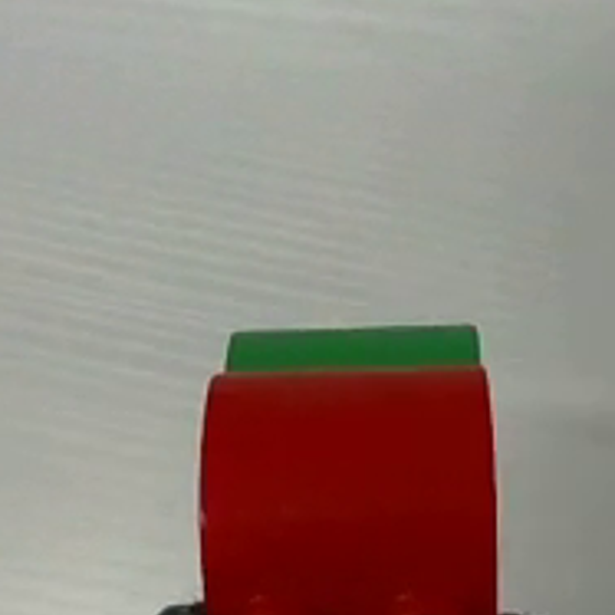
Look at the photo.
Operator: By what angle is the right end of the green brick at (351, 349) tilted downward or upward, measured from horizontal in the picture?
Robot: 2° up
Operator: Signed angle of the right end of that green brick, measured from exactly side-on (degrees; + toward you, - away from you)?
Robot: -2
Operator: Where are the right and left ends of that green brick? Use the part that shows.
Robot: (478, 345) and (224, 353)
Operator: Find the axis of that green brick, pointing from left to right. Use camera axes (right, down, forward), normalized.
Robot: [1.00, -0.03, 0.00]
